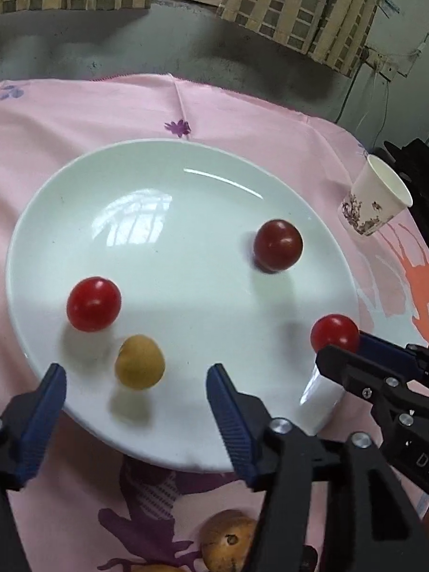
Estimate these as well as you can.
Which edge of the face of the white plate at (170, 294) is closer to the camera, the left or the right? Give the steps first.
Normal (right, down, forward): x=0.37, y=-0.47, z=-0.80
Result: Left

